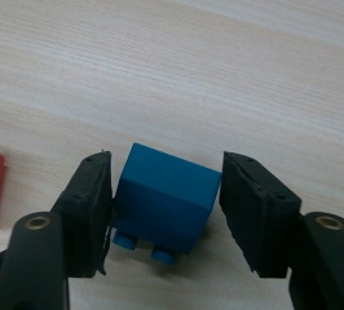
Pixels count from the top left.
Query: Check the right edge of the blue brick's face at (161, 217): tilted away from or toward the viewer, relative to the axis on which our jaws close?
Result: toward the viewer
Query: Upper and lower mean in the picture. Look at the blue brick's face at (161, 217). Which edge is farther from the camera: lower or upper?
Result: the lower edge
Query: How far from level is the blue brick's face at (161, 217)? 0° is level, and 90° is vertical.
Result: 36°
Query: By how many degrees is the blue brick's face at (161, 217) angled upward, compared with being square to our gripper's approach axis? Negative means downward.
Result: -1
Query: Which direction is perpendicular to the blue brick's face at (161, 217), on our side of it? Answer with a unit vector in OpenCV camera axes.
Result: [-0.09, 0.31, -0.94]
